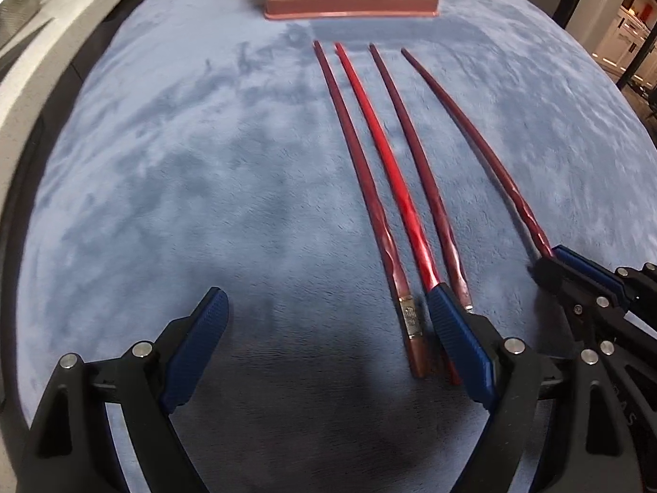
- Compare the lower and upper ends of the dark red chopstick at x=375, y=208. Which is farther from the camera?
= upper
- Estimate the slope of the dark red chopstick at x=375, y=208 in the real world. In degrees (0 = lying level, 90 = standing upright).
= 0°
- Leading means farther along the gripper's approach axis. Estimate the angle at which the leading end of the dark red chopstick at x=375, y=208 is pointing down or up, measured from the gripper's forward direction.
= up by 49°
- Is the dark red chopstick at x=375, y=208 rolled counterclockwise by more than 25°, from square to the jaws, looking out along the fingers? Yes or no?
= no
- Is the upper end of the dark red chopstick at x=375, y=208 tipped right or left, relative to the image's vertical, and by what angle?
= left by 18°
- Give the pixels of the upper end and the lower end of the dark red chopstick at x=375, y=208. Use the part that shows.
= x=314, y=42 and x=424, y=377
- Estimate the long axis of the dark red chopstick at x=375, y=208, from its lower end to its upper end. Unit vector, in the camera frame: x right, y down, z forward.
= (-0.23, -0.93, 0.30)
